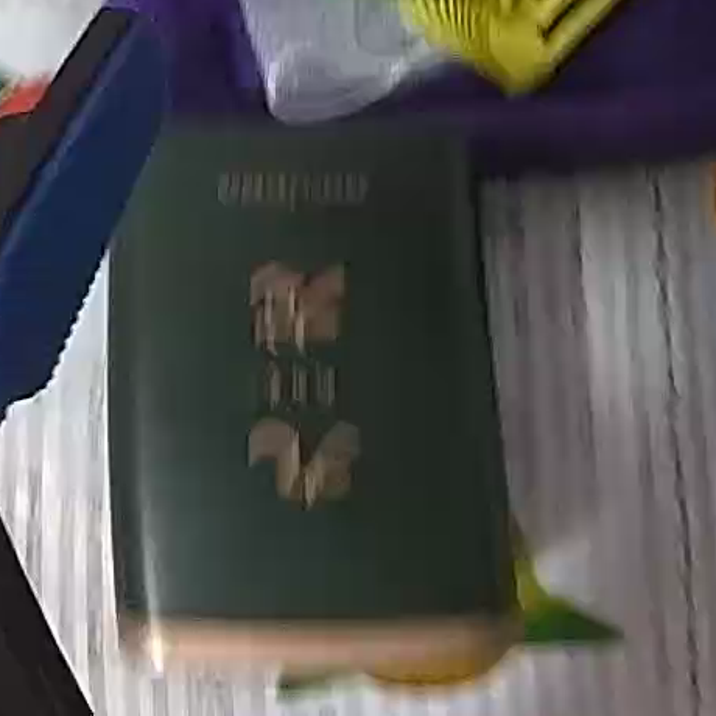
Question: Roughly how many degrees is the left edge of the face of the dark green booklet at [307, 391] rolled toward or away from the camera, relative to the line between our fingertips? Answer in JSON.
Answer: {"direction": "toward", "degrees": 8}

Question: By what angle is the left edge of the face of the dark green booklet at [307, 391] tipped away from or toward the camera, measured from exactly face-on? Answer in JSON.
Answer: {"direction": "none", "degrees": 0}

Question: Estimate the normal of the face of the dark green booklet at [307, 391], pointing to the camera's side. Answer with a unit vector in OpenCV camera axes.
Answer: (0.05, -0.04, -1.00)

